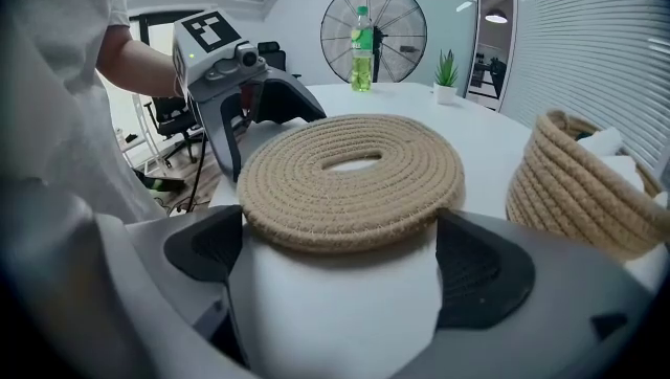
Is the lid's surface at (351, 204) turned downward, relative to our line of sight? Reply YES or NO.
NO

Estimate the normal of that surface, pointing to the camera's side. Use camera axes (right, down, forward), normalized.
(-0.02, -0.66, -0.75)

